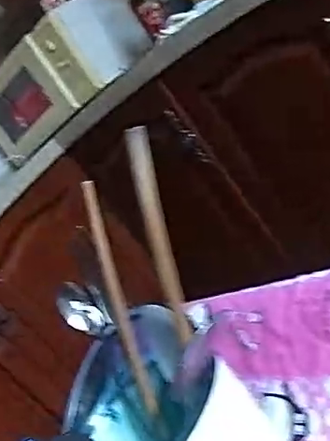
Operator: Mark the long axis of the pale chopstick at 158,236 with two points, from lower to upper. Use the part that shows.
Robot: 188,345 and 134,127
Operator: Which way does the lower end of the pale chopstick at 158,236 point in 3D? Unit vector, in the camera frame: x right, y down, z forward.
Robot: [0.26, 0.95, 0.17]
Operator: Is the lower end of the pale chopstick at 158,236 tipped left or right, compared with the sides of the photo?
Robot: right
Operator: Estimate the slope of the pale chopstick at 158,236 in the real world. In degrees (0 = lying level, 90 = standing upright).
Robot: 65°
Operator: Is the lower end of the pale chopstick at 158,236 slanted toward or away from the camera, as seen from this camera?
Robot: away from the camera
